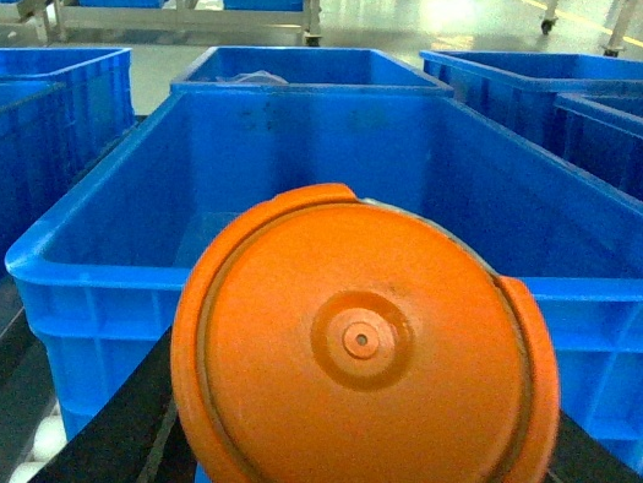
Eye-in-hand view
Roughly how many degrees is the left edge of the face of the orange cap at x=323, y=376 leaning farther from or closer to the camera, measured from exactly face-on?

5 degrees closer to the camera.

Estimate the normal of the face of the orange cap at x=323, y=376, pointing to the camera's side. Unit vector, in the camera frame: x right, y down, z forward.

x=0.09, y=-0.13, z=-0.99

